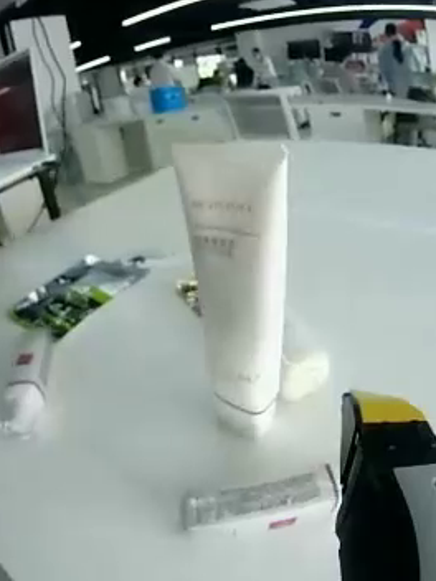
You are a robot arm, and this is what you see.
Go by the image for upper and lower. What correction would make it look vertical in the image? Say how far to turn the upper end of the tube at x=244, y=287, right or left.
turn it 3° right

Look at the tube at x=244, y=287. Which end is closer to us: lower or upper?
upper

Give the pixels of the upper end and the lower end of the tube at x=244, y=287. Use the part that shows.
x=231, y=139 and x=244, y=435

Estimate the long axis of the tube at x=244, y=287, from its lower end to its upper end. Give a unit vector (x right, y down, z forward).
[-0.08, -0.86, -0.51]

